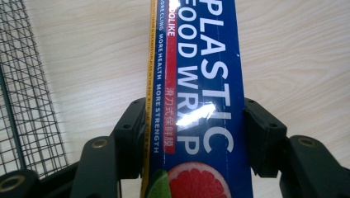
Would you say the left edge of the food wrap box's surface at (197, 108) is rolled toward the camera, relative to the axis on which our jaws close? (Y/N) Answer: Y
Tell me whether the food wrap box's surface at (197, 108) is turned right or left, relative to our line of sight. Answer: right
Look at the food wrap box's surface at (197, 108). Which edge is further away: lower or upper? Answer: upper
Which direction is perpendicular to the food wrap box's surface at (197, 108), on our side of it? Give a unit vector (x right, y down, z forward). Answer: (0.19, -0.29, -0.94)
